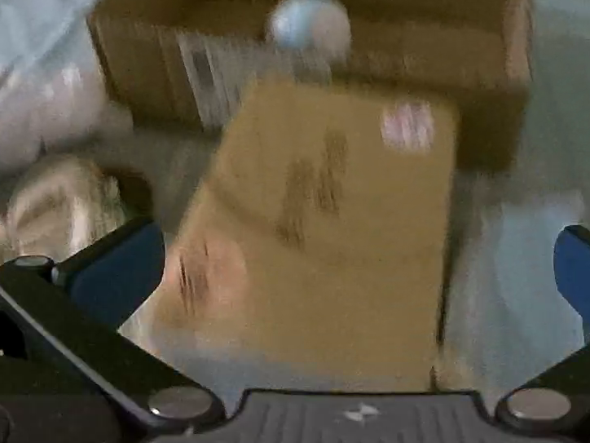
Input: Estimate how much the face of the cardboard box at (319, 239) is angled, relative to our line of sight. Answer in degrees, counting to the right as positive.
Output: -2
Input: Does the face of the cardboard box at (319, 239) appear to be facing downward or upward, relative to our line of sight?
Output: up
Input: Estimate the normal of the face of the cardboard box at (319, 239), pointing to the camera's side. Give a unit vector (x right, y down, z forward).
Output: x=-0.06, y=-0.59, z=-0.80
